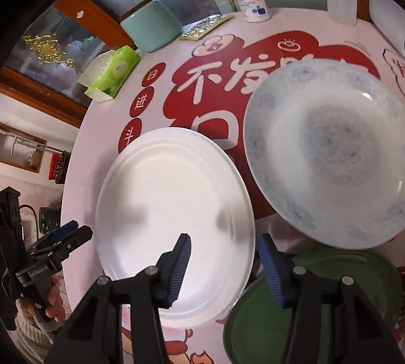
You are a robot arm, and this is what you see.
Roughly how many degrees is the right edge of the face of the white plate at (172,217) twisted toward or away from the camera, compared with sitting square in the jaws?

18 degrees toward

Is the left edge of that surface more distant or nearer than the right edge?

more distant

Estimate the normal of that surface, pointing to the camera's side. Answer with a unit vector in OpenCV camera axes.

[-0.43, -0.18, -0.88]

